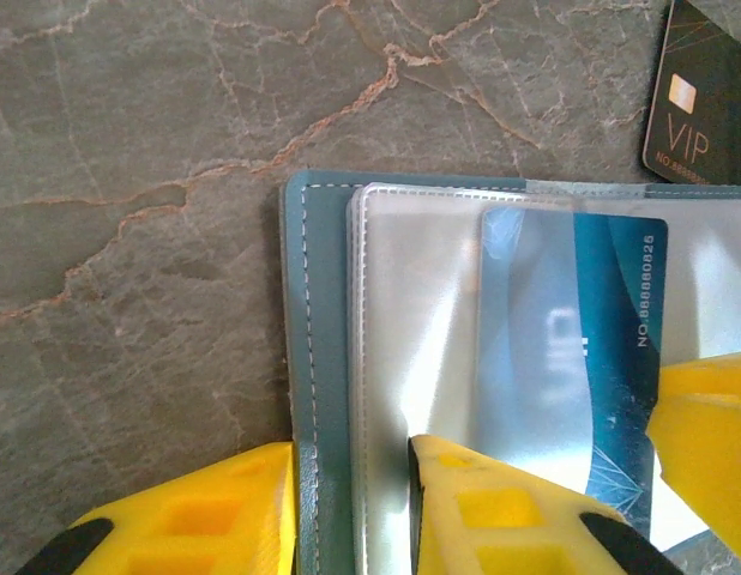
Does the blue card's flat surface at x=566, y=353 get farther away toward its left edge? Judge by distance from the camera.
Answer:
Nope
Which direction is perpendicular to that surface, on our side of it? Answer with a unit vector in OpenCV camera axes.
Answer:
(0.38, -0.02, -0.92)
